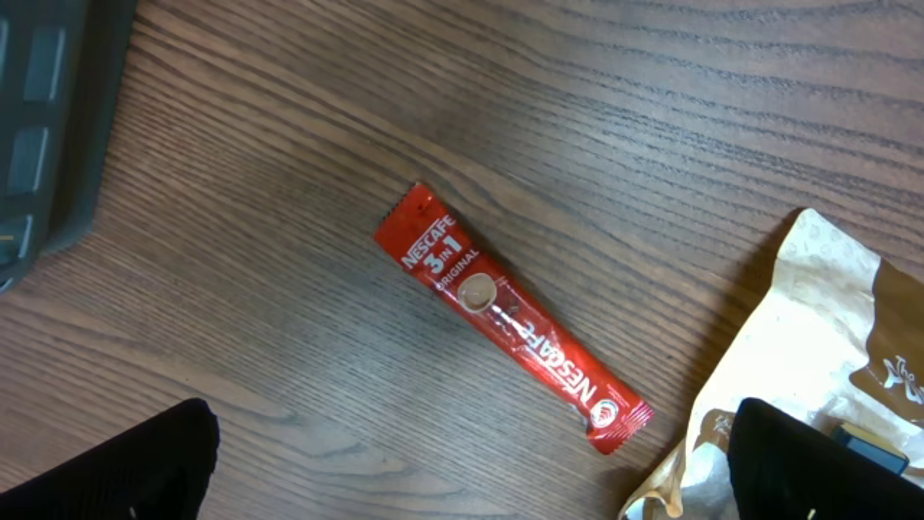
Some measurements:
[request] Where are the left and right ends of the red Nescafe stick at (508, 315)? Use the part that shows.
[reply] (392, 209) and (636, 432)
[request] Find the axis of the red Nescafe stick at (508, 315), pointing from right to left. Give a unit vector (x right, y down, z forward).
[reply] [-0.73, -0.67, -0.11]
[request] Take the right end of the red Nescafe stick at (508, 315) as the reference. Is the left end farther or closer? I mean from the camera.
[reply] Closer.
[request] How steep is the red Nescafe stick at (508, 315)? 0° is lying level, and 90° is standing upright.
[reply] 1°.
